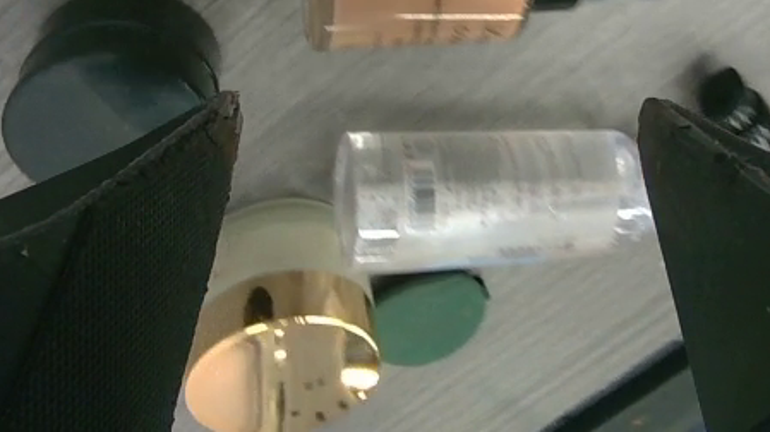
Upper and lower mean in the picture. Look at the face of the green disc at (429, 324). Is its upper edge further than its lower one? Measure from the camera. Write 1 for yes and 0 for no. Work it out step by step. Normal (right, down, forward): x=0.19, y=0.69, z=-0.70
Result: 0
